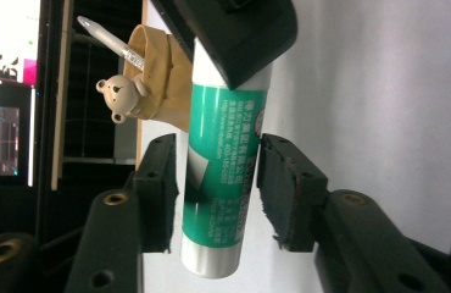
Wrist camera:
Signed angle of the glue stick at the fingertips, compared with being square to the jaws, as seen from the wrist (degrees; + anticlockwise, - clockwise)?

-4

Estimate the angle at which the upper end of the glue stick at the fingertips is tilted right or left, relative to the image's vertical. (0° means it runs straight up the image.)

right by 6 degrees

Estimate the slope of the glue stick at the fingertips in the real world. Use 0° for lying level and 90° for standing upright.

10 degrees

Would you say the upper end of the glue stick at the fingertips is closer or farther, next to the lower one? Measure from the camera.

closer

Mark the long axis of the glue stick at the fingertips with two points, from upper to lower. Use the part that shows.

(234, 42) and (207, 277)

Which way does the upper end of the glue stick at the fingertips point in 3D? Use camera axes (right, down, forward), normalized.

(0.11, -0.93, -0.34)

